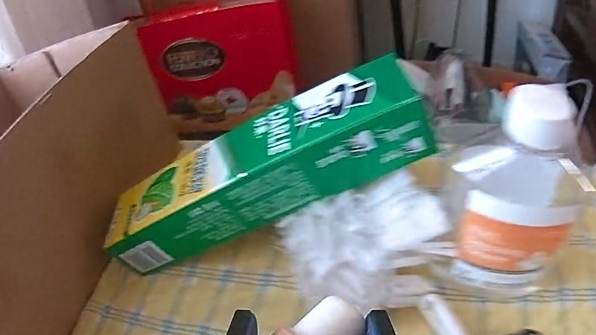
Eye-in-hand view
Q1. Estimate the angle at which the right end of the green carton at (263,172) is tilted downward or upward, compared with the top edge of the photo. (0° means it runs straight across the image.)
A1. up by 26 degrees

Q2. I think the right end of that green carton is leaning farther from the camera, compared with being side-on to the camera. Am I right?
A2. no

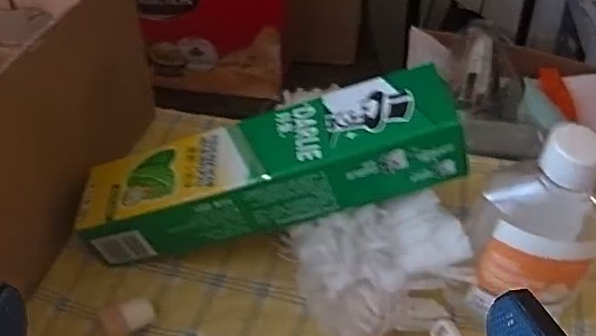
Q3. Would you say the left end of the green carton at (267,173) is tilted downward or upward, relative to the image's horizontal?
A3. down

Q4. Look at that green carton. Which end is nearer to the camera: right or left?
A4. right

